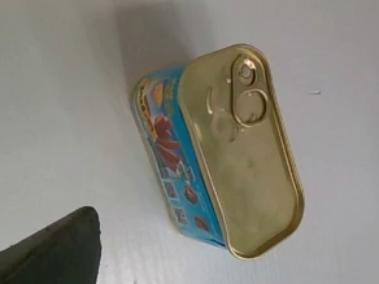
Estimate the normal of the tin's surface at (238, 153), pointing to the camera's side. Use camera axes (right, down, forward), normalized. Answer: [0.53, -0.01, -0.85]
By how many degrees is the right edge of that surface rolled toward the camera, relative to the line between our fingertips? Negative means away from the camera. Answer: -39
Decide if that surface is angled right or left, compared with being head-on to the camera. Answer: right
